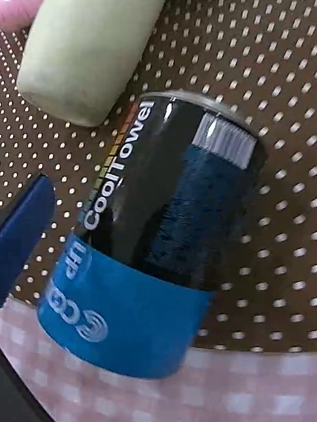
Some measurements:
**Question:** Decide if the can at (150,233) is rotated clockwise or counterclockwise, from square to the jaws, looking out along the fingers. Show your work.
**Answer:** Ends: upper (209,98); lower (90,362)
Axis, lower to upper (right, down, forward): x=0.40, y=-0.91, z=0.05
Fingers: x=0.08, y=-0.61, z=0.79
Result: Clockwise.

